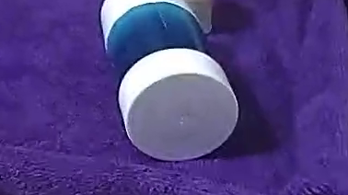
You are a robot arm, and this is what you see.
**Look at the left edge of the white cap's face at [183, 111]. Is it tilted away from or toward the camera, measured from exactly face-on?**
Toward.

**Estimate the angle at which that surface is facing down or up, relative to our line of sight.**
35 degrees down.

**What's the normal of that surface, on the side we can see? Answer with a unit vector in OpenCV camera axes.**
(0.21, 0.53, -0.82)

